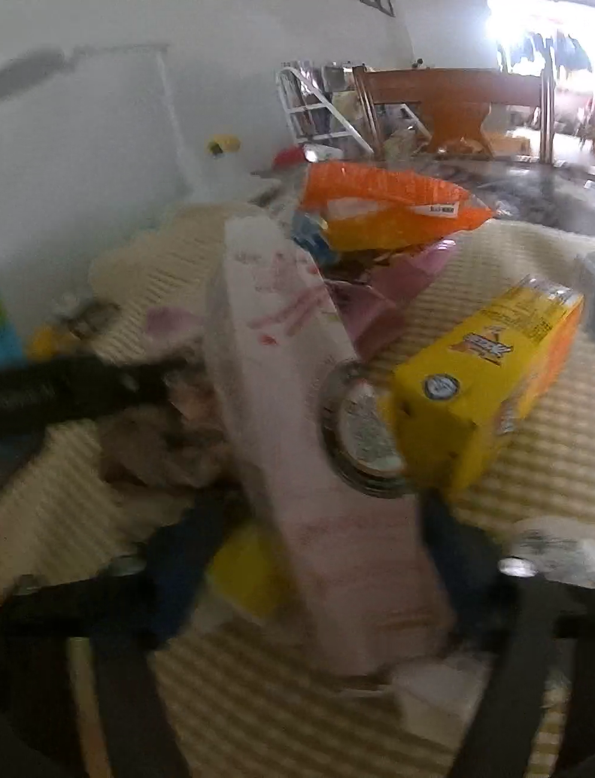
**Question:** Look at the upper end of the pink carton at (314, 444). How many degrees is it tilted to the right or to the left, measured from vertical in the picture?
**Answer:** To the left by 20°.

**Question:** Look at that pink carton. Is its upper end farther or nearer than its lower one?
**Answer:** Farther.

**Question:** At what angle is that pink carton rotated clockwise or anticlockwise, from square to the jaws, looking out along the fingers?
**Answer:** Anticlockwise by 22°.

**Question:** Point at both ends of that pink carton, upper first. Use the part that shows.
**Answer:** (235, 218) and (398, 667)

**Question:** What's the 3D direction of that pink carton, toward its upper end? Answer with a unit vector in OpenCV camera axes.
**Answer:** [-0.33, -0.91, 0.25]

